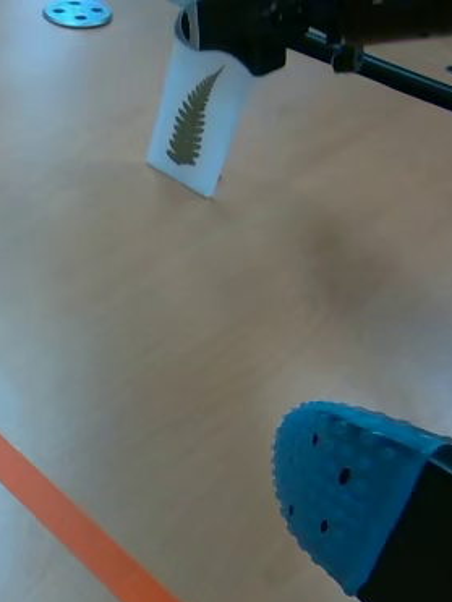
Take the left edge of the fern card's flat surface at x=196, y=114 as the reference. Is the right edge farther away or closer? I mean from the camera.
Closer

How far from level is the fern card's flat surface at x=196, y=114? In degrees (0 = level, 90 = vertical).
86°

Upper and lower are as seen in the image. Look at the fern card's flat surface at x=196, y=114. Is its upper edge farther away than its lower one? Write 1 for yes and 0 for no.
0

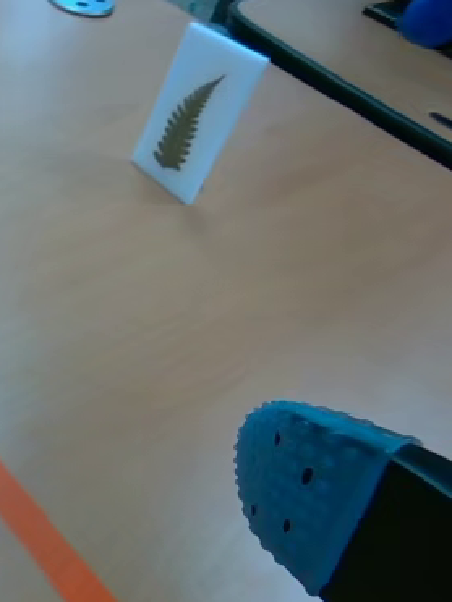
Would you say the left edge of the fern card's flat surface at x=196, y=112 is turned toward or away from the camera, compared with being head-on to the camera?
Away

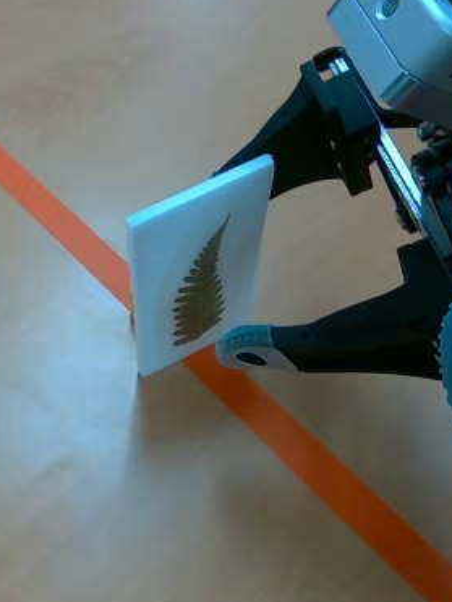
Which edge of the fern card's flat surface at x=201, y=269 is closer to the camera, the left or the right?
Left

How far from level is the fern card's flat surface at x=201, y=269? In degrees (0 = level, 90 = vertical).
83°

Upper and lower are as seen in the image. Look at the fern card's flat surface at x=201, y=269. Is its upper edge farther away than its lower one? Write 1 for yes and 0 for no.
0

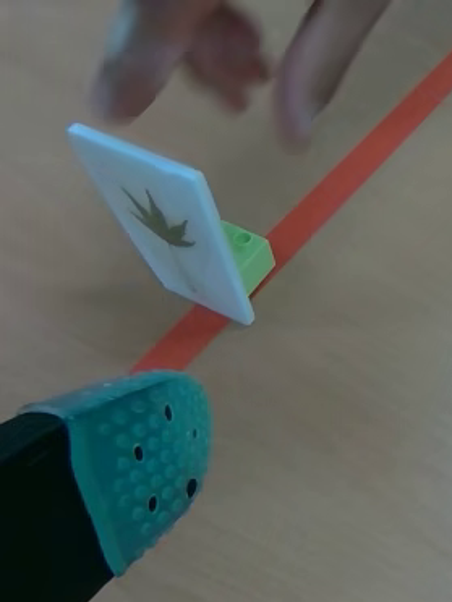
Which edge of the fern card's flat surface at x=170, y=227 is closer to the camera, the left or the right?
Right

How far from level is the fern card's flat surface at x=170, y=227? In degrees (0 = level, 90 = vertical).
88°

